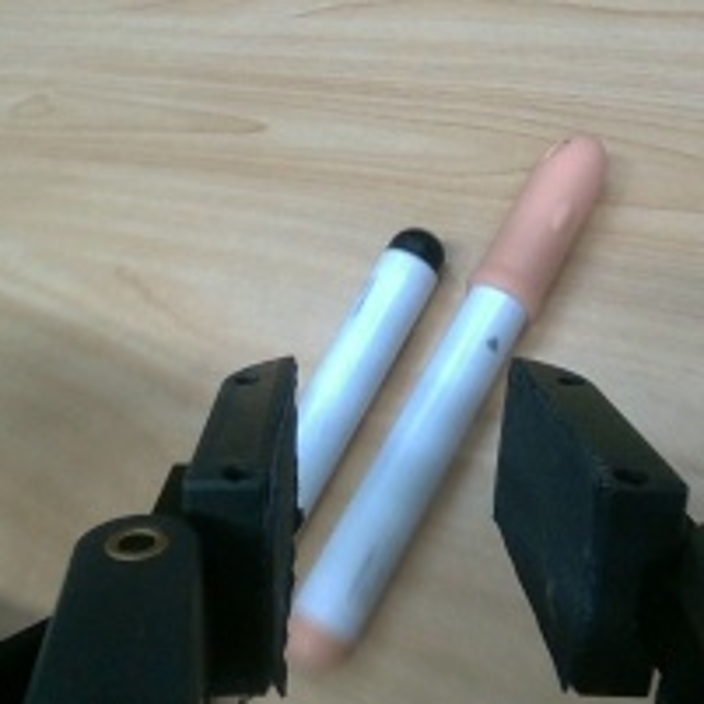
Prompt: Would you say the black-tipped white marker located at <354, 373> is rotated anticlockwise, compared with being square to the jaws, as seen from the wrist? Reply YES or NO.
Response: NO

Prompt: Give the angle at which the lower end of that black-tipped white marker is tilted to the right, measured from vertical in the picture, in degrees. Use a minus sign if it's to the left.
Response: -25

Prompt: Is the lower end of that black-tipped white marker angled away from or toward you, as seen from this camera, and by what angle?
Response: 14° toward

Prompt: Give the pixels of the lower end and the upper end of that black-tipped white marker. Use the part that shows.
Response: <287, 514> and <422, 229>

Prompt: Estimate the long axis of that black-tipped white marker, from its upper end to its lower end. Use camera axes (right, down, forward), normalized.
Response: [-0.42, 0.87, -0.26]

